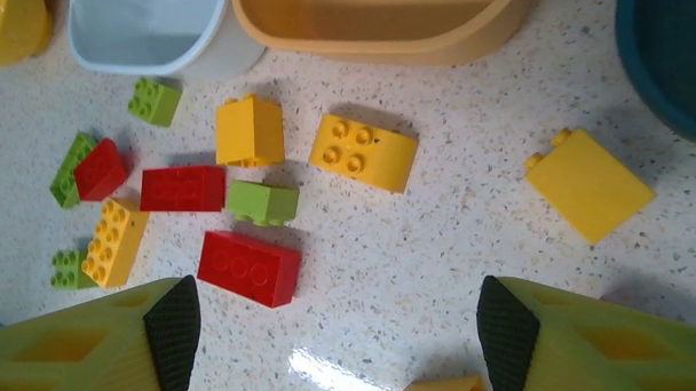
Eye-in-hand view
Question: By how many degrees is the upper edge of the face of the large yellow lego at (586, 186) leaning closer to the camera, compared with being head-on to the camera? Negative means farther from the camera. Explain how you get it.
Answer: Normal (right, down, forward): (-0.46, -0.04, -0.88)
Result: -3

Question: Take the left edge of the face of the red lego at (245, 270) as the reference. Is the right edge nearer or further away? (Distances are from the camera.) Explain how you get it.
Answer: Normal (right, down, forward): (-0.45, -0.05, -0.89)
Result: nearer

